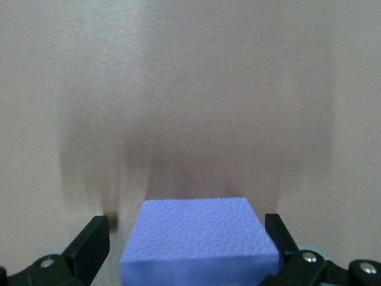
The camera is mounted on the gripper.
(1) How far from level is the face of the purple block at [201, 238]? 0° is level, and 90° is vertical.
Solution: 90°
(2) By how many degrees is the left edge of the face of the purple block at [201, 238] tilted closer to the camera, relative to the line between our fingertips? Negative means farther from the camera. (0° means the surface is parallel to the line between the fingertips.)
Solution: 0
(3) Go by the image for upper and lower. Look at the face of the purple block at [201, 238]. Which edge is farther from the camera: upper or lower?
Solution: upper
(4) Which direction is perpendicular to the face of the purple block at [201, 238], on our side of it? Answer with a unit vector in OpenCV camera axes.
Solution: x=-0.01, y=-0.99, z=-0.17
